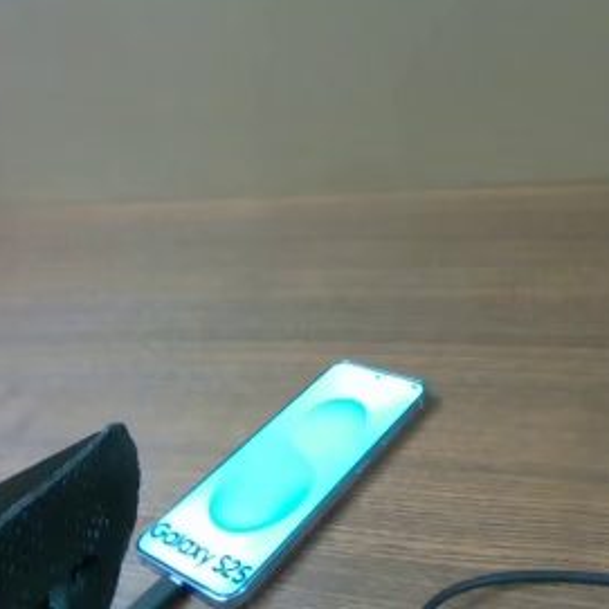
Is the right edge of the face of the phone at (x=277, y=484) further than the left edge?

No

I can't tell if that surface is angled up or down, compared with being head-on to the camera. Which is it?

Up

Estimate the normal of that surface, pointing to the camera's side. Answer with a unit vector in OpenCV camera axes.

(-0.26, -0.84, -0.47)

